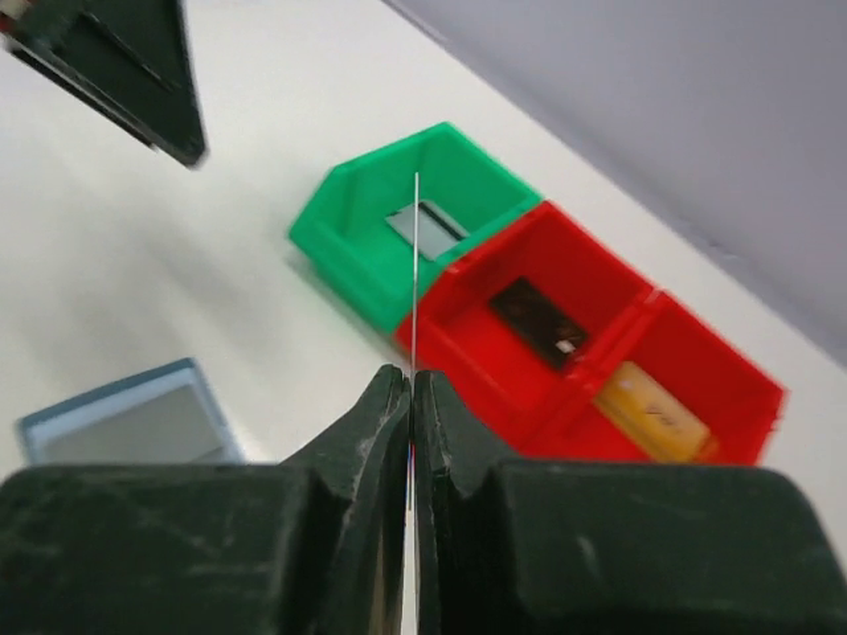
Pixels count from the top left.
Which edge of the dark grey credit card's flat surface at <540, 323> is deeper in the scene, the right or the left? Right
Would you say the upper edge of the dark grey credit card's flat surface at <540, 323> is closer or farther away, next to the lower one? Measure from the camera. Farther away
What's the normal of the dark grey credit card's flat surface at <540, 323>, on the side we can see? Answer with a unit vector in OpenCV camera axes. [0.27, -0.55, -0.79]
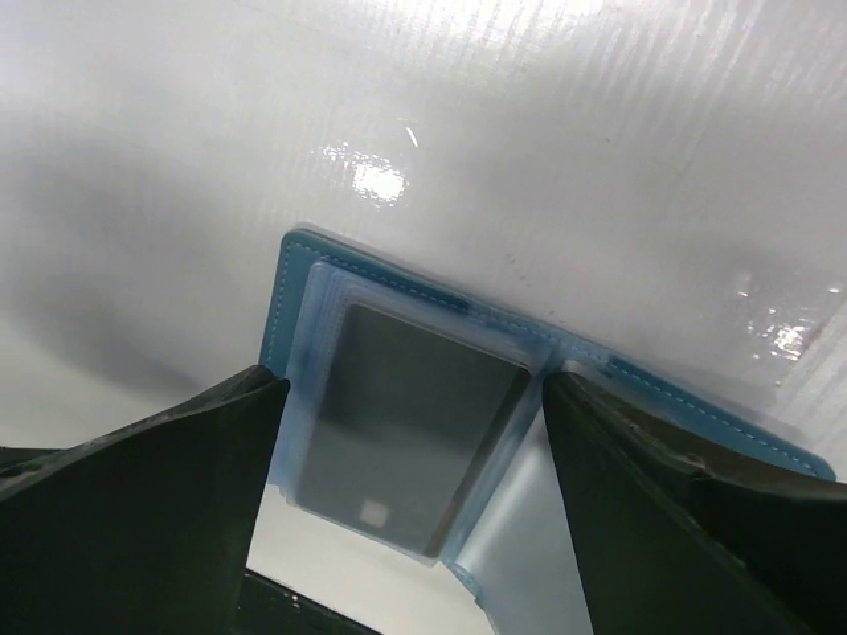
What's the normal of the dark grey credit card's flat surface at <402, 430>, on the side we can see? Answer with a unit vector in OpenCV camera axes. [-0.23, 0.44, -0.87]
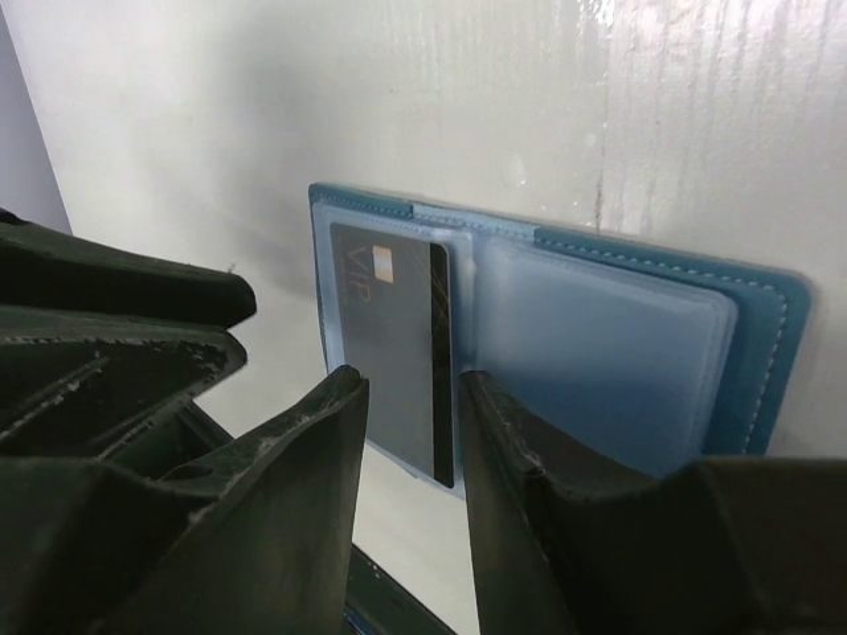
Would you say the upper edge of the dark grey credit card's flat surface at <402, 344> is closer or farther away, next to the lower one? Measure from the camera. Closer
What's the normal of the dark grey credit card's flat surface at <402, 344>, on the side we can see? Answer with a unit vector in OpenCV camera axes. [-0.70, 0.30, -0.65]
